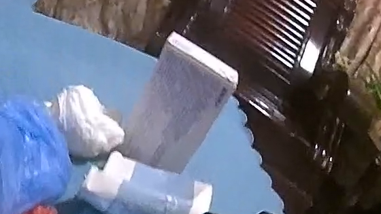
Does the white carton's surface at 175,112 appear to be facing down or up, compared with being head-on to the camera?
Down

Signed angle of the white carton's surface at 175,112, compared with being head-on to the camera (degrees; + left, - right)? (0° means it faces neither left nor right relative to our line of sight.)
12

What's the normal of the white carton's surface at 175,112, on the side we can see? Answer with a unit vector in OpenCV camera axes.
[-0.16, 0.37, -0.92]

